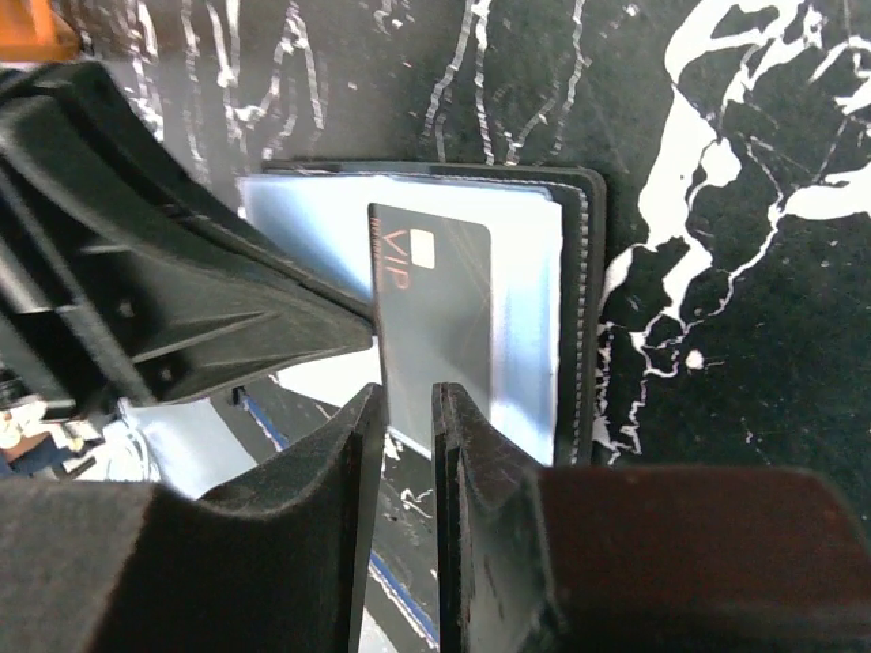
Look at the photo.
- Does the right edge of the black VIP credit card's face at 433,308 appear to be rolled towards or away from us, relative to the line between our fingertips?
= Towards.
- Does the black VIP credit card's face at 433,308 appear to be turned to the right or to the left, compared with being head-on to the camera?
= Left.
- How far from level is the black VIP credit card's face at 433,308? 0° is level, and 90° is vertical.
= 1°.
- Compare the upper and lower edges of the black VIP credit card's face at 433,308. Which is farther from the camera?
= Lower.
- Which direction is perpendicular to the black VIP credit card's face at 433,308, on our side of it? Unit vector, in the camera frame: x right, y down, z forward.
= [-0.70, 0.33, -0.63]
